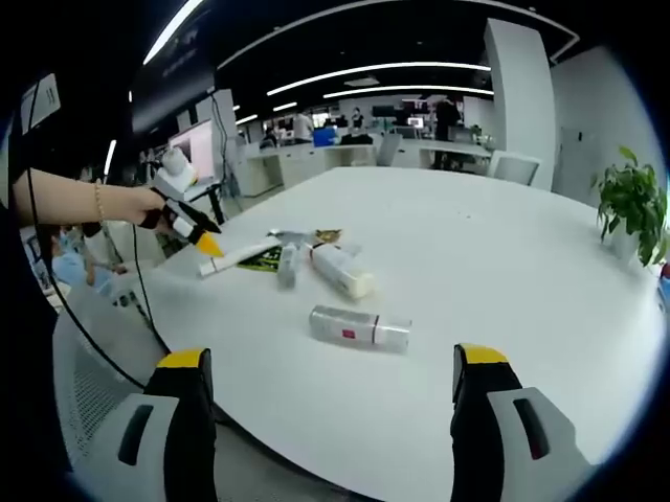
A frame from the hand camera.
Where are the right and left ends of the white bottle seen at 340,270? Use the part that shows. 368,294 and 311,245
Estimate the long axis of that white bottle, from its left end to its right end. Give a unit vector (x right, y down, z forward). [0.55, 0.43, -0.71]
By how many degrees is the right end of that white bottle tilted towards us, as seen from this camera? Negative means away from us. 43
